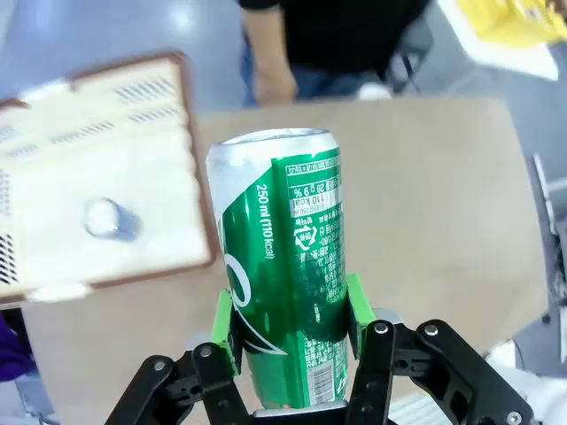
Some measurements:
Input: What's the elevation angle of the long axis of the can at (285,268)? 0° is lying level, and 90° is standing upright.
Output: 21°
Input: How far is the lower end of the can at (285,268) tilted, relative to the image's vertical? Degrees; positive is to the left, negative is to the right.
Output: -6
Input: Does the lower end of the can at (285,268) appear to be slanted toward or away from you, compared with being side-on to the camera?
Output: Away from me
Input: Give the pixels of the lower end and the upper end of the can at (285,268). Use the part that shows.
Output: (301,407) and (270,130)
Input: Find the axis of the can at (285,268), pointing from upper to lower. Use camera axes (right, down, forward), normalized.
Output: x=0.10, y=0.96, z=0.26
